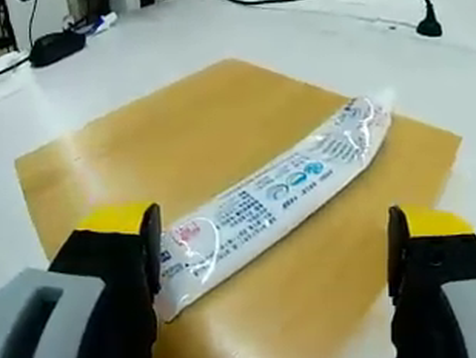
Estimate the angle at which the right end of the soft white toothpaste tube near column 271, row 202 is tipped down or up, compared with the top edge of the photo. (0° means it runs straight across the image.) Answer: up by 38°
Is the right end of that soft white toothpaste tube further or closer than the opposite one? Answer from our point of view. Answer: further
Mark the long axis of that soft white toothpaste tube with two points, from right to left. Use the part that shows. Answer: column 391, row 96 and column 141, row 293
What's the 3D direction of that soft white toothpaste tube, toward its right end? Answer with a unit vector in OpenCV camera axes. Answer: (0.76, -0.54, 0.36)
